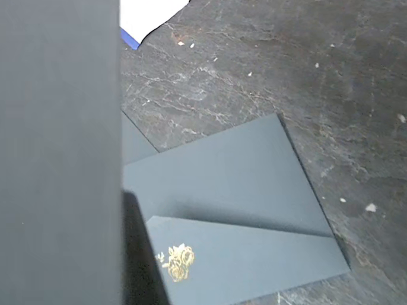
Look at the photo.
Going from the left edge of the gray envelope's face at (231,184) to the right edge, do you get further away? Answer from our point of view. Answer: no
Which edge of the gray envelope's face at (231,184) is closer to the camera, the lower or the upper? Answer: lower
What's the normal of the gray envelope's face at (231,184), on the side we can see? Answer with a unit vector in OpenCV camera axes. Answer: x=-0.24, y=-0.47, z=-0.85
